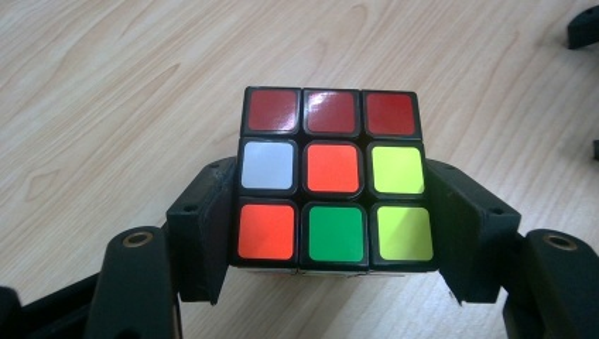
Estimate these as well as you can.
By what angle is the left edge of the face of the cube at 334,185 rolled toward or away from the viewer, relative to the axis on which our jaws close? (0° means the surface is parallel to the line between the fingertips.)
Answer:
1 degree toward
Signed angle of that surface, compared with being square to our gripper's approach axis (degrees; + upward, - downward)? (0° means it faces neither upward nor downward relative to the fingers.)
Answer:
38
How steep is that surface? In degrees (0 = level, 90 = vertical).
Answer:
0 degrees
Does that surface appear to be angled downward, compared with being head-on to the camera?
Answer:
No
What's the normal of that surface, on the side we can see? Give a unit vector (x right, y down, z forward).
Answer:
x=0.01, y=-0.35, z=-0.94
